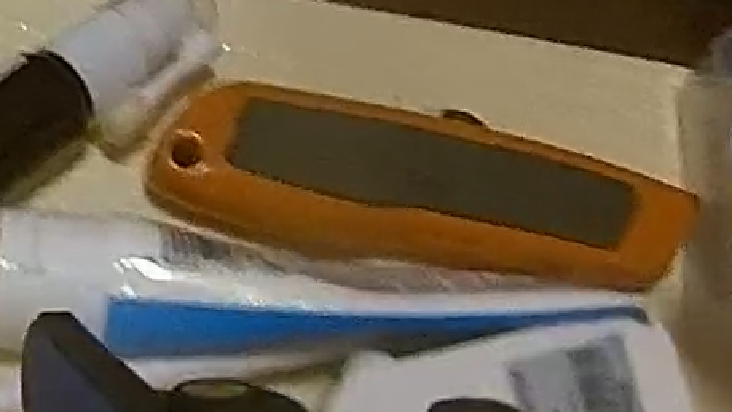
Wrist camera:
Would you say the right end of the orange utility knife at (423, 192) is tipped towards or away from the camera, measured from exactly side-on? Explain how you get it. Ends: right (690, 243); left (152, 139)
Axis, left to right (right, down, forward): [0.92, 0.18, 0.36]
Result: away
